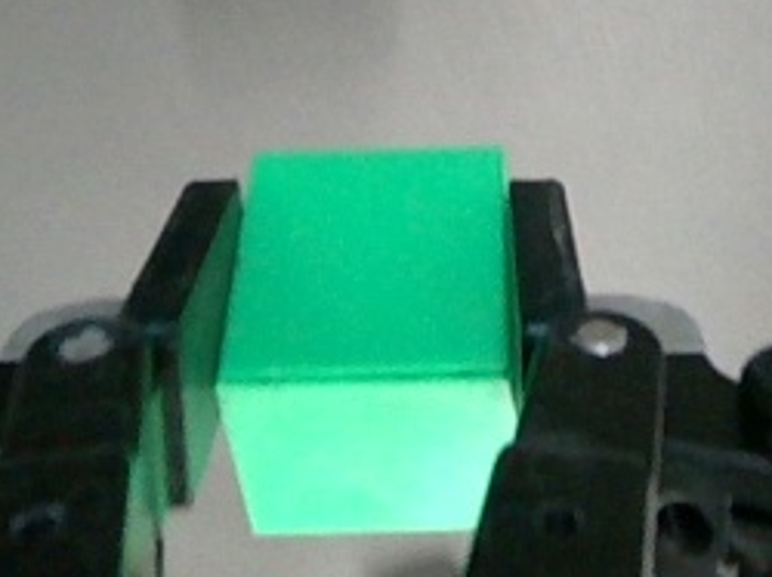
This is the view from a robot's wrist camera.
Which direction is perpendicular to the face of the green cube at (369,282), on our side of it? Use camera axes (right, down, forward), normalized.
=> (-0.08, -0.57, -0.82)
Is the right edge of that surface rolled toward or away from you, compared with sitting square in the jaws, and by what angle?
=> Toward by 1°.
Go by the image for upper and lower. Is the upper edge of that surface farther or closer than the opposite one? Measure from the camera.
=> Farther.
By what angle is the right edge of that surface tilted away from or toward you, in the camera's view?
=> Toward by 6°.
